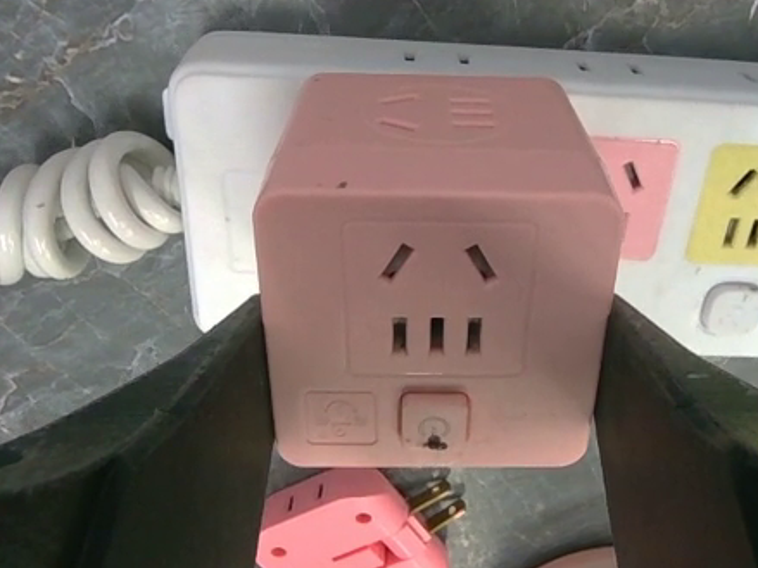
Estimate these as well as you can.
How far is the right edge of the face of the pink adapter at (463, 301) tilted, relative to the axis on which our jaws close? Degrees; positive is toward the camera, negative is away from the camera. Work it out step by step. Normal (right, down, forward): [-0.04, 0.53, -0.85]
Line between the fingertips: [1.00, 0.00, -0.09]
Result: -2
